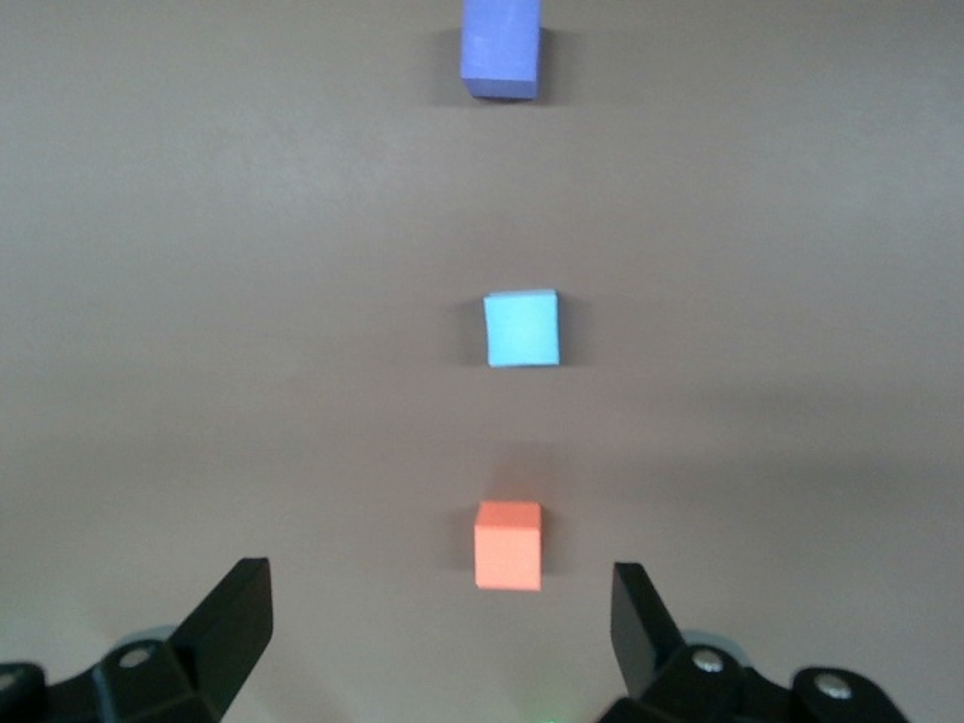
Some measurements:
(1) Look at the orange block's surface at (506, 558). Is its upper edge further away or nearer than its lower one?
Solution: nearer
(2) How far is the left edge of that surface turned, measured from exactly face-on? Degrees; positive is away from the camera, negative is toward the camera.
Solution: 4
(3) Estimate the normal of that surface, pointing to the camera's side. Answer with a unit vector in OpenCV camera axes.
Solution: x=-0.10, y=0.16, z=-0.98
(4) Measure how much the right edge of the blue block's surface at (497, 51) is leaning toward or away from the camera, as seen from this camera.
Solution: 2 degrees toward
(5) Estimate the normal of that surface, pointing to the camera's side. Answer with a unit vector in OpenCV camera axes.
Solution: x=-0.06, y=0.16, z=-0.98
